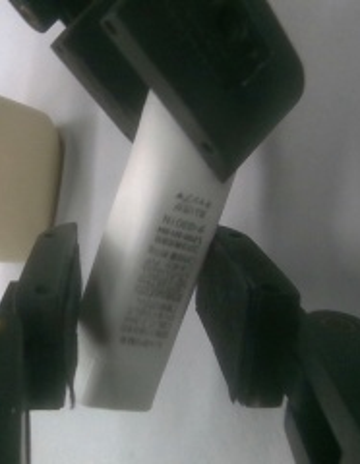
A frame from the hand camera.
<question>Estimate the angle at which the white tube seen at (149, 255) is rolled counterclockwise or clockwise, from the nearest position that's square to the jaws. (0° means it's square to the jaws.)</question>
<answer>12 deg CW</answer>
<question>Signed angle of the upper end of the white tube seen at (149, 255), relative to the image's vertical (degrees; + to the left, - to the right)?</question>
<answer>-14</answer>
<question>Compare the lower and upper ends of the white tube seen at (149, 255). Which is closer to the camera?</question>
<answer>upper</answer>
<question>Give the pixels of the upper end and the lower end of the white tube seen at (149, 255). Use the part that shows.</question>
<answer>(187, 100) and (111, 412)</answer>
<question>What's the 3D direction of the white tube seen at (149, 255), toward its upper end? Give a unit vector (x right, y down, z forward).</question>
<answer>x=0.24, y=-0.95, z=-0.18</answer>
